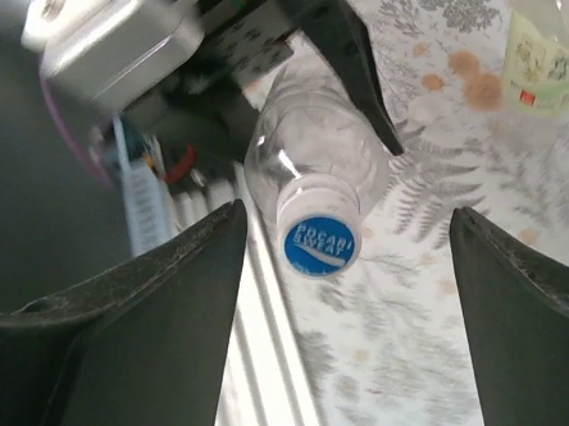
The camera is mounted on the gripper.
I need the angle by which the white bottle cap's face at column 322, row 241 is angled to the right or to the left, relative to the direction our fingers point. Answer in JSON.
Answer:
{"direction": "right", "degrees": 9}
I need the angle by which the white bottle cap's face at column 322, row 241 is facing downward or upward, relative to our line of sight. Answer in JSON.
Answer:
{"direction": "down", "degrees": 30}
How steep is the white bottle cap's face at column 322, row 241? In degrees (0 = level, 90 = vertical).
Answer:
49°
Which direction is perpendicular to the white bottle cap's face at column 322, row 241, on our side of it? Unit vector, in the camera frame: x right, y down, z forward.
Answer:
(0.01, 0.45, -0.89)
